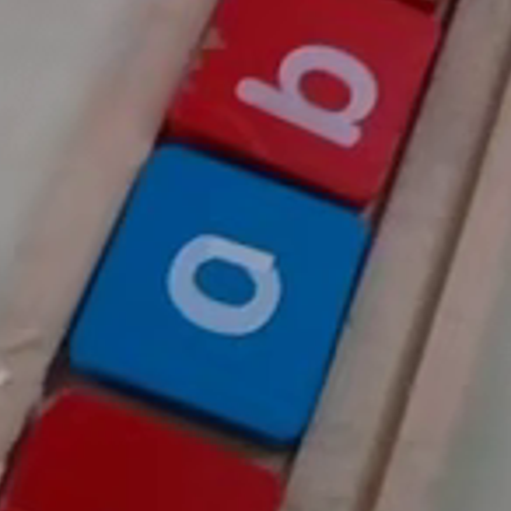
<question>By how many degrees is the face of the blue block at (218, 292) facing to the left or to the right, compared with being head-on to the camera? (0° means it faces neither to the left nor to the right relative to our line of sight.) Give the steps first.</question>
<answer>Normal (right, down, forward): [0.14, -0.32, -0.94]
Result: 7° to the right</answer>
